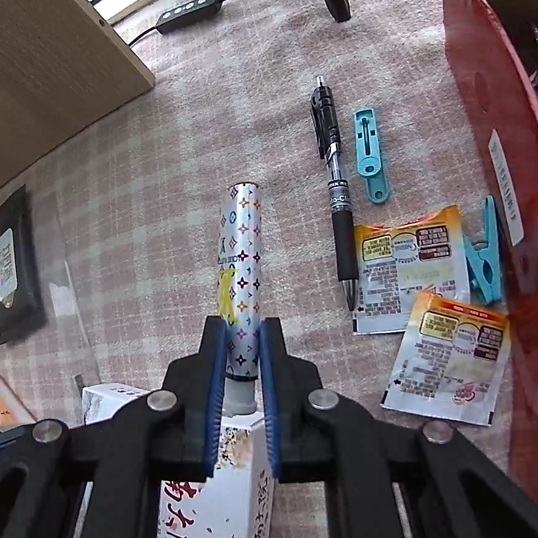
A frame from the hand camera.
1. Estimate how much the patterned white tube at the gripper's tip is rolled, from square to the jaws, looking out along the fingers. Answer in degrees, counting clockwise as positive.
0
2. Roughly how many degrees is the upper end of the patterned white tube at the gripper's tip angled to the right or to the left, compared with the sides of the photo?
0 degrees
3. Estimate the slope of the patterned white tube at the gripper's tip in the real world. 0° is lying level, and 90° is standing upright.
0 degrees
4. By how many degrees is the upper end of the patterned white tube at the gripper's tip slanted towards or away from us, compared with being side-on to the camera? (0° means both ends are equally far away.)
away by 8 degrees
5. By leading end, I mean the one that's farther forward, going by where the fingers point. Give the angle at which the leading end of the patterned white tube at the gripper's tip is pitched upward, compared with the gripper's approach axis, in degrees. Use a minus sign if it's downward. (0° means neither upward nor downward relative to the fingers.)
60
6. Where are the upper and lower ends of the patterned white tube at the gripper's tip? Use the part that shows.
(241, 182) and (241, 382)
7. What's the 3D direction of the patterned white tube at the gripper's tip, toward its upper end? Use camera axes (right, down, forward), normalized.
x=-0.01, y=-0.99, z=0.17
